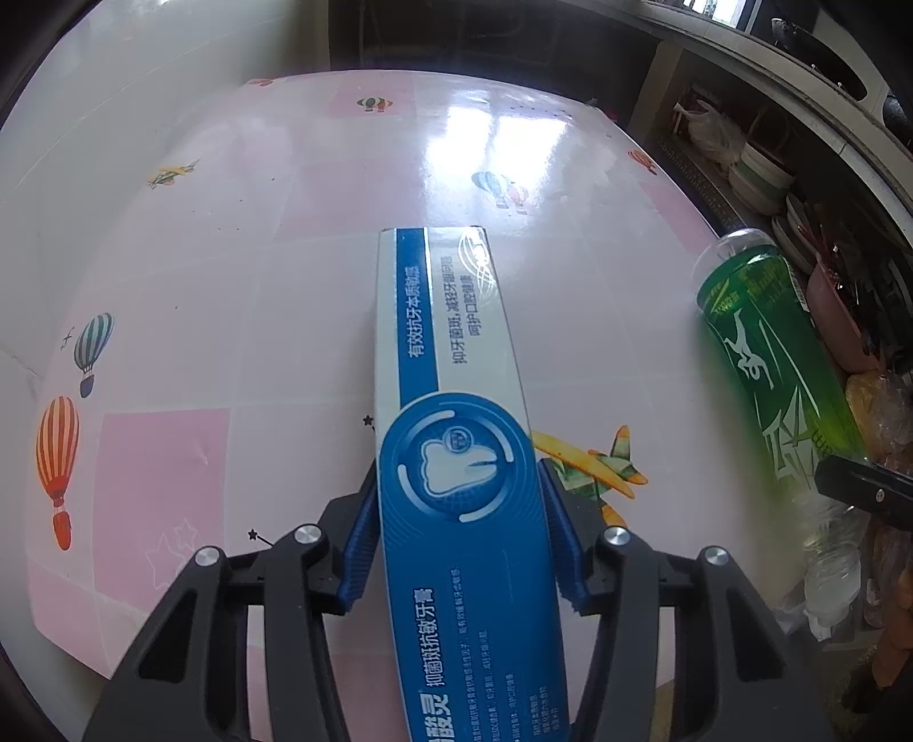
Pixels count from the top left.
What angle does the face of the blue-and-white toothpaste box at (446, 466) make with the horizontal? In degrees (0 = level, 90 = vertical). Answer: 2°
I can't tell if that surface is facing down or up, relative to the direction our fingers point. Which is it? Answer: up
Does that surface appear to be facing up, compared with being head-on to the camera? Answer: yes
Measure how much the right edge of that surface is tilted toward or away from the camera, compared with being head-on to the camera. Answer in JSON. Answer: {"direction": "away", "degrees": 4}
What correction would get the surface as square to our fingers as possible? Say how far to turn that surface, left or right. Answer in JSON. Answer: {"turn": "left", "degrees": 7}
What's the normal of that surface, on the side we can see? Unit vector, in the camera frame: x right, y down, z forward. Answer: [0.10, -0.50, -0.86]
